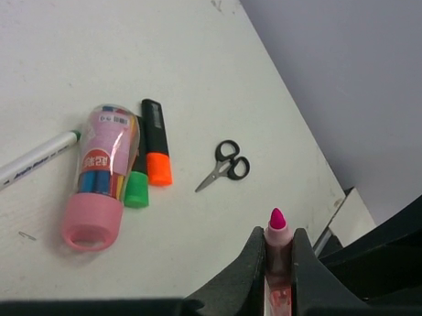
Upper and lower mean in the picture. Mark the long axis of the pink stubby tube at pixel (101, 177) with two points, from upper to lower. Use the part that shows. (117, 106) and (85, 251)
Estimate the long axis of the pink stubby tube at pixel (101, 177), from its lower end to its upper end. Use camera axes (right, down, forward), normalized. [0.07, -0.85, 0.52]
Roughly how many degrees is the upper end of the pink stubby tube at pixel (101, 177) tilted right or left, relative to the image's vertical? right by 13°
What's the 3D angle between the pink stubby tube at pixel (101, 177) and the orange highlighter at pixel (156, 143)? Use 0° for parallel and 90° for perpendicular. 14°
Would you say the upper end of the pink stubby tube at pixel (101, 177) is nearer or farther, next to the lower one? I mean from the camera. farther
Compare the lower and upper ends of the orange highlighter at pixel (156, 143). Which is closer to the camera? lower
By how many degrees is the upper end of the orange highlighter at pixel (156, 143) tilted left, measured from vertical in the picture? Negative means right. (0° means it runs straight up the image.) 8
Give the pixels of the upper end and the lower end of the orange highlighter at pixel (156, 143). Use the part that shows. (150, 99) and (162, 186)
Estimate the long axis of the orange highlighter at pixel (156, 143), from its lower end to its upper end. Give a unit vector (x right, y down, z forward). [-0.16, -0.88, 0.45]
